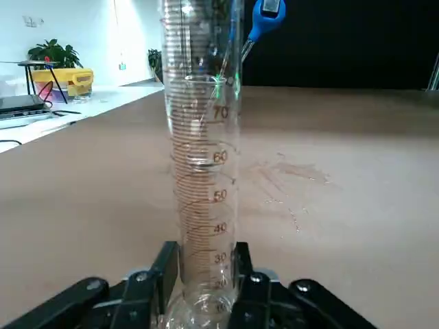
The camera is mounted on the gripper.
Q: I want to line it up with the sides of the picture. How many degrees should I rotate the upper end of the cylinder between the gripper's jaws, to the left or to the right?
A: Turn it to the right by 1 degree
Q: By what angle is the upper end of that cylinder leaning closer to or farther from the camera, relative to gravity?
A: Farther from the camera by 1 degree
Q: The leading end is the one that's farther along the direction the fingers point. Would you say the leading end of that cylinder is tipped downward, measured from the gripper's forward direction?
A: Yes
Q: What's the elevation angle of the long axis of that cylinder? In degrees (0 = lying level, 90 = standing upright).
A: 89 degrees
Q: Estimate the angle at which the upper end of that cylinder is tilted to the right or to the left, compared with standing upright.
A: 0 degrees
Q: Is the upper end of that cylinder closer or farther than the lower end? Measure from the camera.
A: Closer
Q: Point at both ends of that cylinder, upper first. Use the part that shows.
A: (201,0) and (208,327)
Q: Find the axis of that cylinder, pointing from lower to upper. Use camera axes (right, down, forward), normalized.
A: [0.00, -0.93, -0.38]
